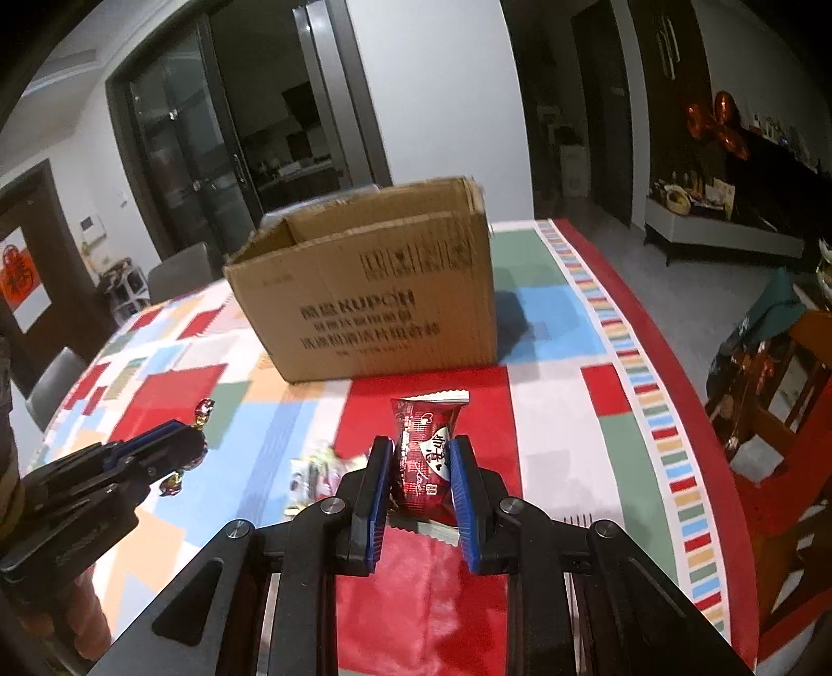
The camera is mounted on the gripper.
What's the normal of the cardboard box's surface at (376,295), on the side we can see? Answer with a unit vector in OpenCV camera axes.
[-0.08, 0.65, -0.76]

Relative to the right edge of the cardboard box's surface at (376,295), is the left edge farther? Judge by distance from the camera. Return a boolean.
True

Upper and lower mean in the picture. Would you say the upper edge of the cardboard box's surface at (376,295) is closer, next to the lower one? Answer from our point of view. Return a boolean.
True

